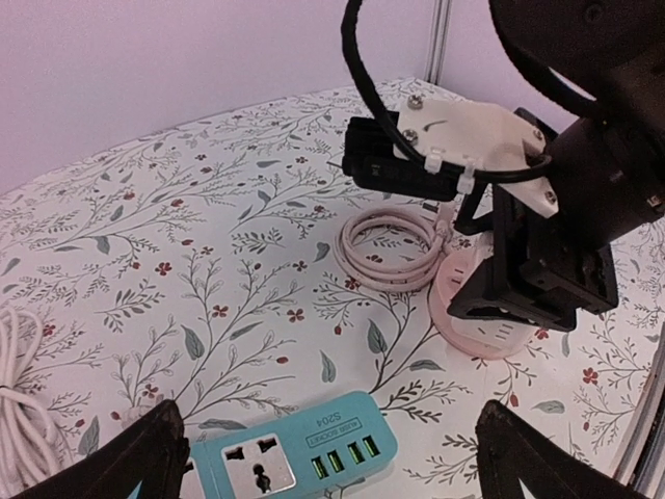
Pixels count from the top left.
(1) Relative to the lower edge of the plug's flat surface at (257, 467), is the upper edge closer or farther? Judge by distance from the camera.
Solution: Farther
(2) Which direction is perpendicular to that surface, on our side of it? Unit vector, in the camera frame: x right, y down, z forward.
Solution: (0.05, -0.73, -0.68)
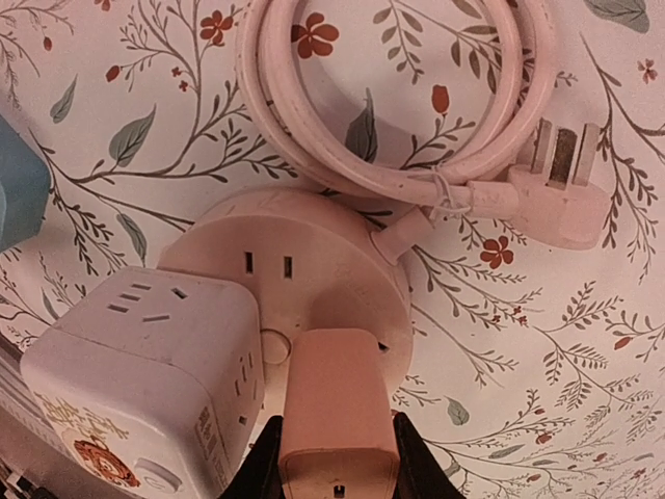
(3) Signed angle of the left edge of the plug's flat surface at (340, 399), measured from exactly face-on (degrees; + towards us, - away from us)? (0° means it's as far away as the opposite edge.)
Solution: 2
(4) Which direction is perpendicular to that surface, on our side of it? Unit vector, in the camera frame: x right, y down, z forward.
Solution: (0.01, -0.90, -0.44)
